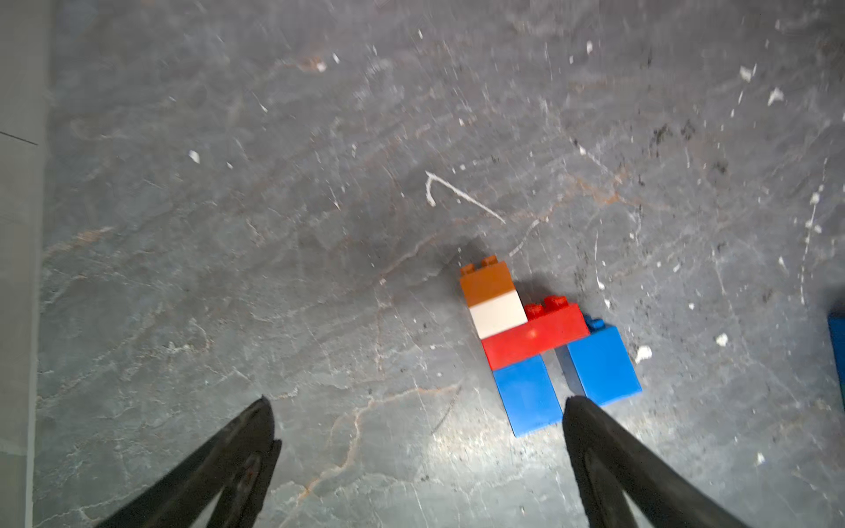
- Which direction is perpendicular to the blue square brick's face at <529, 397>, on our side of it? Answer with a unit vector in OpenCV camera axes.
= (-0.11, -0.07, -0.99)
